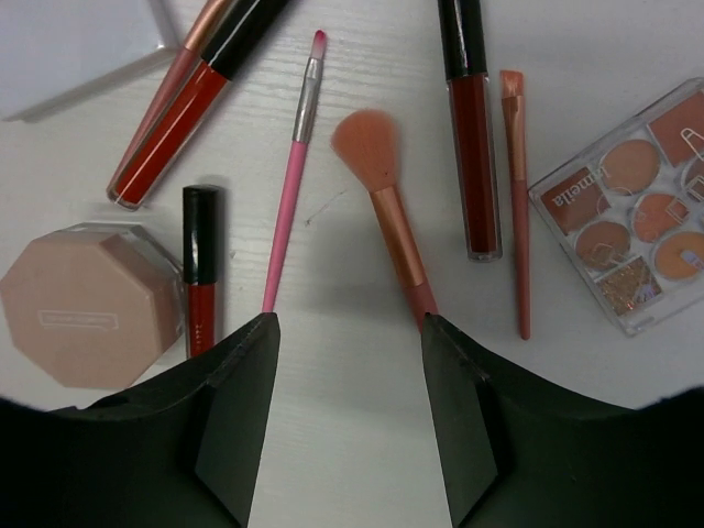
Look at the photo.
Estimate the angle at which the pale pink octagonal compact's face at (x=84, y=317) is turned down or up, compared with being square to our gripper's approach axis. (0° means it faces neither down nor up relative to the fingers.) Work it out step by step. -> Normal (right, down, forward): (-0.08, 0.33, -0.94)
Fingers: (0.00, -0.76, 0.65)
Result: 30 degrees up.
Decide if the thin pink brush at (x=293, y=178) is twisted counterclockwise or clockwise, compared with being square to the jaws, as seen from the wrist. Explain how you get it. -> Ends: upper (x=322, y=31); lower (x=266, y=312)
Axis, lower to upper (right, down, forward): (0.23, -0.91, -0.34)
Fingers: (0.00, -0.76, 0.65)
Result: Clockwise.
